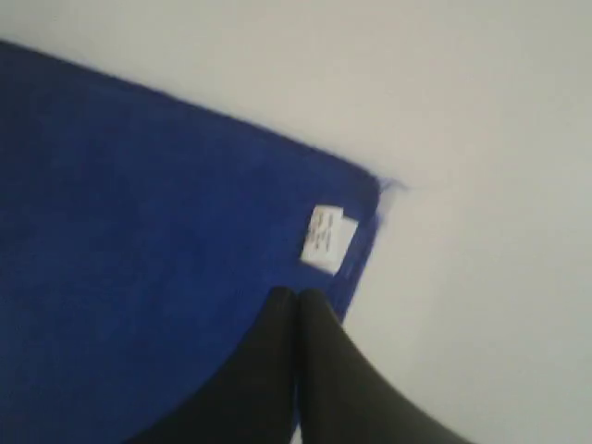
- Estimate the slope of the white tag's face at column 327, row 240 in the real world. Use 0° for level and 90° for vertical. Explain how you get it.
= Normal (right, down, forward): [-0.03, -0.21, -0.98]
Up: [-0.09, -0.17, -0.98]
Result: 4 deg
